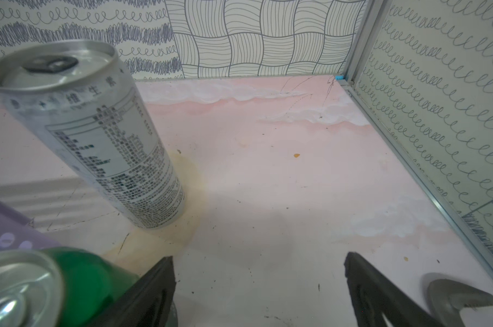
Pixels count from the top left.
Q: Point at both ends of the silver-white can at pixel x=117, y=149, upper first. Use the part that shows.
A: x=42, y=44 and x=170, y=223
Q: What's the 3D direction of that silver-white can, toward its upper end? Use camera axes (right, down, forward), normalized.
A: (-0.02, -0.66, -0.75)
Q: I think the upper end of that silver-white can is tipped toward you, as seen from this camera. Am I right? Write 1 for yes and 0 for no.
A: 1
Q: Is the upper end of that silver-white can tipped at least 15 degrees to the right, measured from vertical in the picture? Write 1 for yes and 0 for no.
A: 0
